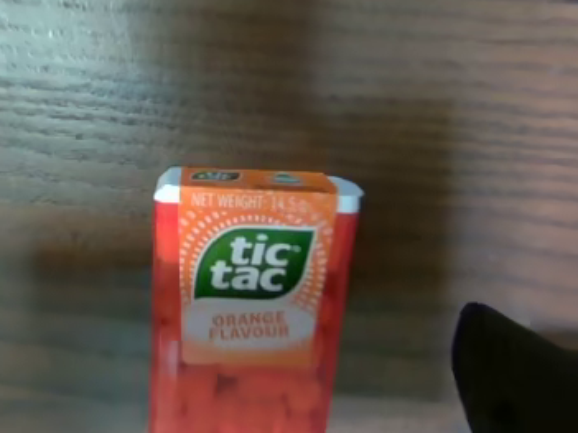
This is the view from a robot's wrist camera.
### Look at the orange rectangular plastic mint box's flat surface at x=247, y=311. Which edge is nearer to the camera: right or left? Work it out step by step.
Normal (right, down, forward): [0.20, 0.37, -0.91]
Result: Left.

